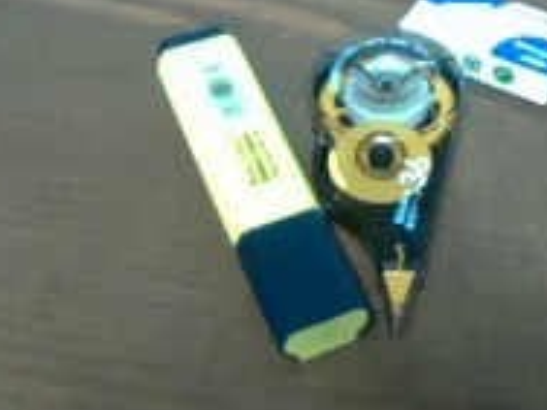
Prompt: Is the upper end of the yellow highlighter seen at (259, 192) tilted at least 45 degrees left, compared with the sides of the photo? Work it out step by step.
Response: Ends: upper (187, 30); lower (331, 351)
Result: no

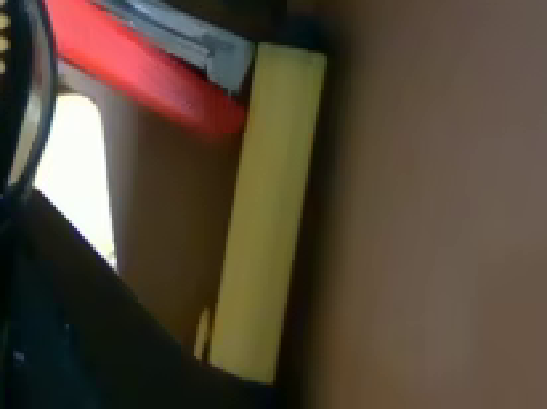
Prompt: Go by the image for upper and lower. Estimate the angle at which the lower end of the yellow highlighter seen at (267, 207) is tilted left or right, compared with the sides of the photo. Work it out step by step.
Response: Ends: lower (240, 377); upper (292, 47)
Result: 9 degrees left

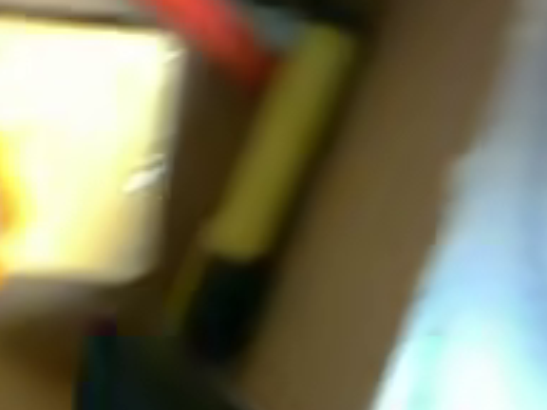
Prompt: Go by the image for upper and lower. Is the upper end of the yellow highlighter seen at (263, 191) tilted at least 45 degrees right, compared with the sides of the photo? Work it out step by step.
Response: Ends: upper (333, 27); lower (193, 354)
Result: no

